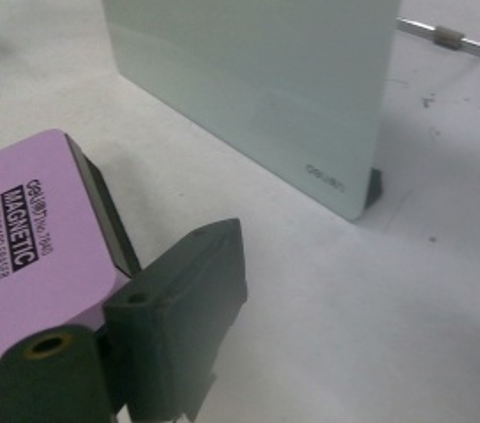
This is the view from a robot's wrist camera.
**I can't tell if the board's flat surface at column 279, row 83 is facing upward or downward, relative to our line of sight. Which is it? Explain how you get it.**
Normal (right, down, forward): (-0.80, 0.39, -0.45)
Result: Downward

